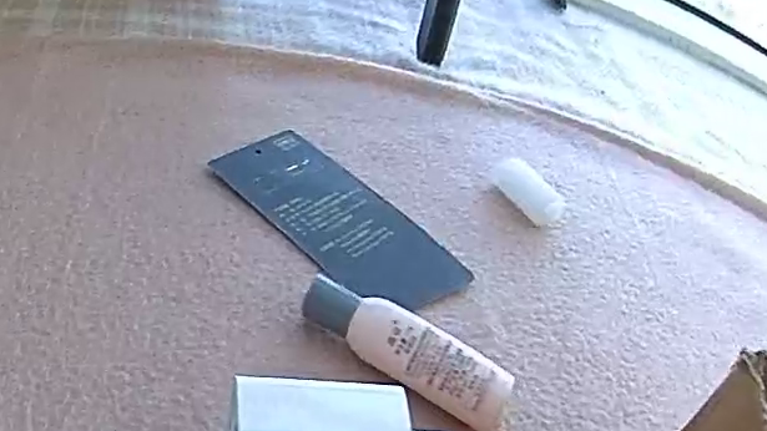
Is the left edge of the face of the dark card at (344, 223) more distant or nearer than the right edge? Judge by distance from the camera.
Nearer
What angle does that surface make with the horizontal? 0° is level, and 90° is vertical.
1°
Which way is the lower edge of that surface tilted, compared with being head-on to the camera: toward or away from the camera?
Toward the camera
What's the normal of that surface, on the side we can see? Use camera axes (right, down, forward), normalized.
[0.24, -0.74, -0.63]
